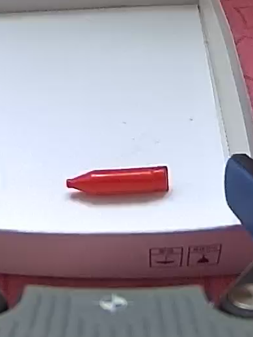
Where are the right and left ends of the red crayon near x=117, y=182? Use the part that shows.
x=168, y=179 and x=66, y=184
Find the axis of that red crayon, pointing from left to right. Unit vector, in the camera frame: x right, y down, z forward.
x=1.00, y=-0.05, z=0.00
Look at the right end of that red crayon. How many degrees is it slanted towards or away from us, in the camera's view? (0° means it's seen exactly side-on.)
Towards us by 1°
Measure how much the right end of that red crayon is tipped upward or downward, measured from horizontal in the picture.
Upward by 3°
